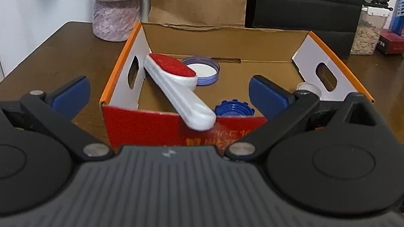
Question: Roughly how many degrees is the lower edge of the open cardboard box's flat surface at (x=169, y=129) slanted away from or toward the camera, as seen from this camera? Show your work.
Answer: Normal (right, down, forward): x=0.03, y=0.72, z=-0.69
Result: away by 50°

